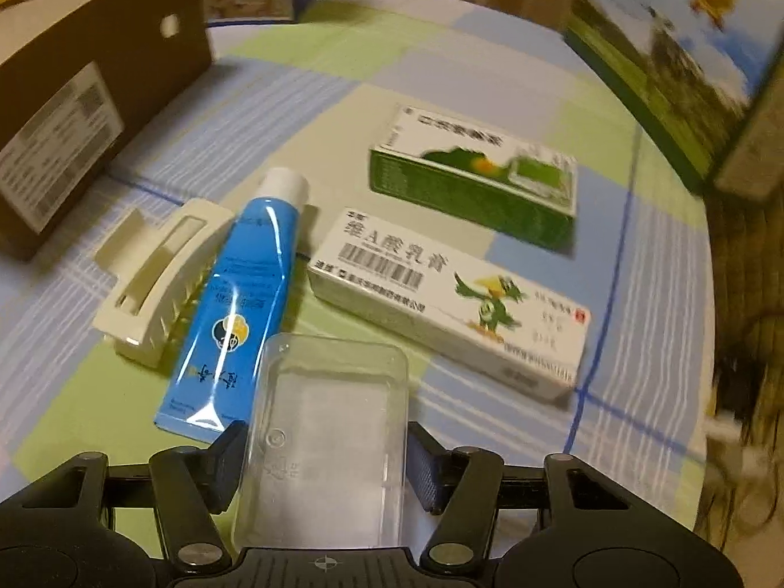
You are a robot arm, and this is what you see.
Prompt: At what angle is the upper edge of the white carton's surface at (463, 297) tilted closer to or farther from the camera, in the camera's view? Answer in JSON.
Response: {"direction": "farther", "degrees": 27}

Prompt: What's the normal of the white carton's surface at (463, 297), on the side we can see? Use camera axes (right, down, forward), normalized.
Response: (0.05, -0.46, -0.89)

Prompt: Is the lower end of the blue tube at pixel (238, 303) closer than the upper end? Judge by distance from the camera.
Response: Yes

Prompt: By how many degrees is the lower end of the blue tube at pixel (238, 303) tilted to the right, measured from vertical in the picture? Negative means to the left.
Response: -19

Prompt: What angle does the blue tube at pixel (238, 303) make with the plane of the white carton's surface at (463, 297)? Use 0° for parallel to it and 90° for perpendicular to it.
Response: 5 deg

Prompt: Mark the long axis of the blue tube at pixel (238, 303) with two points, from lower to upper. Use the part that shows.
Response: (195, 440) and (289, 169)

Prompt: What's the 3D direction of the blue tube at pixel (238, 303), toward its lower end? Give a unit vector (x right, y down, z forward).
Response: (-0.21, 0.90, -0.38)

